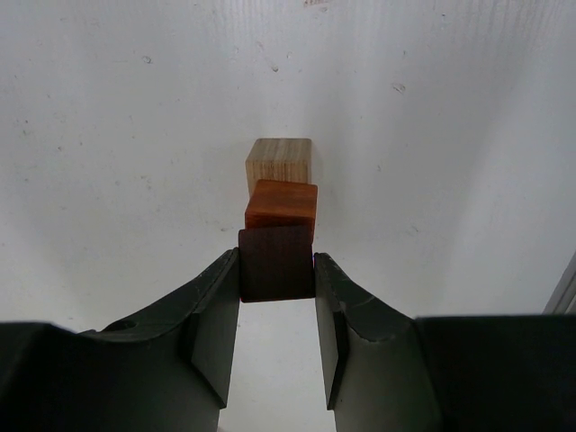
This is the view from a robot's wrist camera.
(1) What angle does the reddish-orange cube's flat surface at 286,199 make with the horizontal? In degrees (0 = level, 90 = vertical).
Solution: 86°
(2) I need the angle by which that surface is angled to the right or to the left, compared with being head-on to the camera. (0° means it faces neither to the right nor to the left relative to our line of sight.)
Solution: 2° right
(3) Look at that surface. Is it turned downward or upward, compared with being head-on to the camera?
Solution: up
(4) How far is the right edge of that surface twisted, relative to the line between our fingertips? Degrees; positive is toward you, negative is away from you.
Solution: -2
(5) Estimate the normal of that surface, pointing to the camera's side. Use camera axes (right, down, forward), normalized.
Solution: (0.02, -0.79, -0.61)
